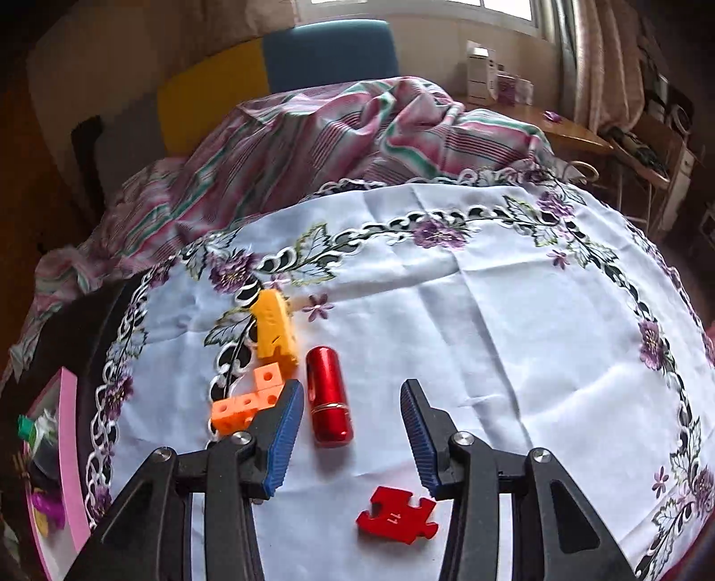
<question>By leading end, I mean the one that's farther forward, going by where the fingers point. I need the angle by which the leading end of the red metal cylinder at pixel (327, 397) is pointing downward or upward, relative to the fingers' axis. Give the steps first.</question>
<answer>Ends: upper (321, 345); lower (334, 447)
Axis, lower to upper (right, down, forward): [-0.17, -0.72, 0.67]
Fingers: [-0.02, -0.18, 0.98]
Result: 37° up.</answer>
